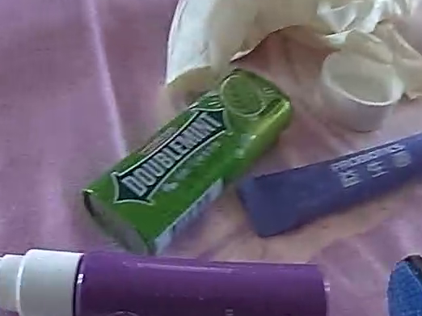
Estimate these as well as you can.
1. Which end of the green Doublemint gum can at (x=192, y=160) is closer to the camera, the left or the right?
left
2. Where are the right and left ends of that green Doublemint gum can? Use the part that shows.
(x=275, y=83) and (x=108, y=236)
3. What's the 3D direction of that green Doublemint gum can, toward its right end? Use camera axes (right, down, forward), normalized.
[0.61, -0.58, 0.54]
